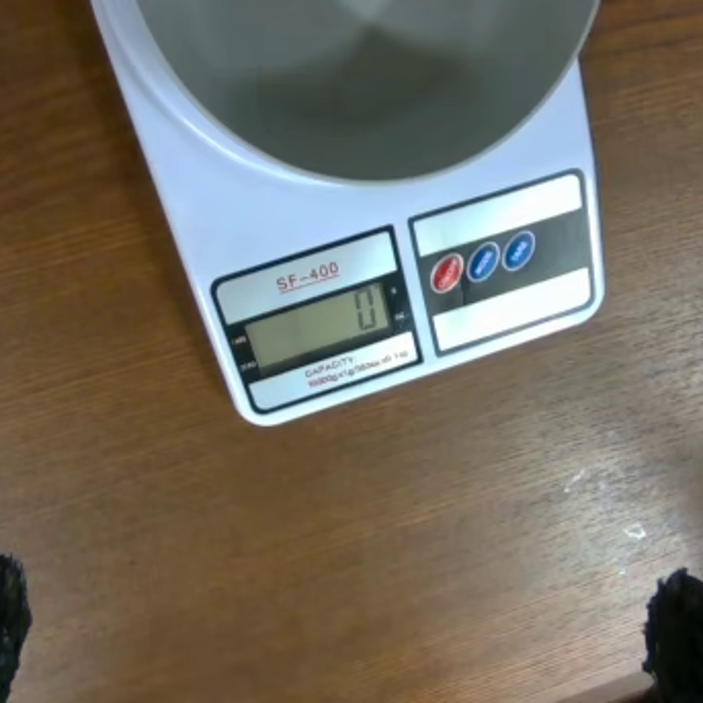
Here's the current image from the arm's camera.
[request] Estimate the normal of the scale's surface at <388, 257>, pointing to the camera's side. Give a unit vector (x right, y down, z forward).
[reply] [0.20, 0.33, -0.92]
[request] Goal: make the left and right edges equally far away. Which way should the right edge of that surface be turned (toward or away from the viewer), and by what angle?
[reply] Turn it 15 deg toward the viewer.
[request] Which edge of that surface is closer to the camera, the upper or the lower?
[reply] The upper edge.
